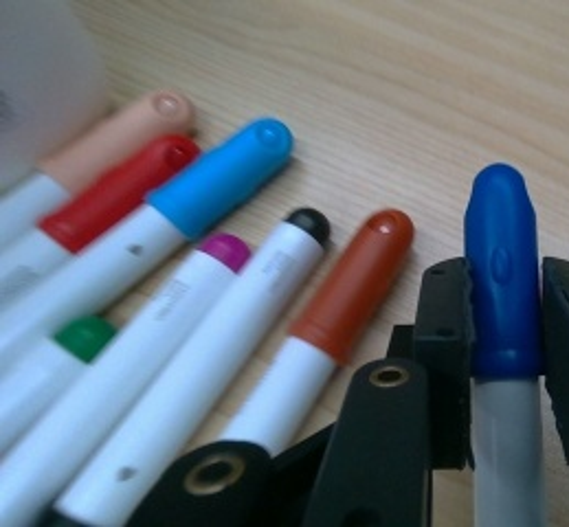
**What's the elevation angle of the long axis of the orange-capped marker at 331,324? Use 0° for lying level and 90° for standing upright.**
2 degrees

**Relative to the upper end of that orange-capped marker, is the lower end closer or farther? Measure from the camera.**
closer

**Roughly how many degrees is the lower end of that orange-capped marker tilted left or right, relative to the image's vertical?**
32 degrees left

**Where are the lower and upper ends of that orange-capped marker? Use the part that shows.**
250,453 and 402,212

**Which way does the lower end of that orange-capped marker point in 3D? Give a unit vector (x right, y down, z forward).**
(-0.54, 0.81, -0.23)

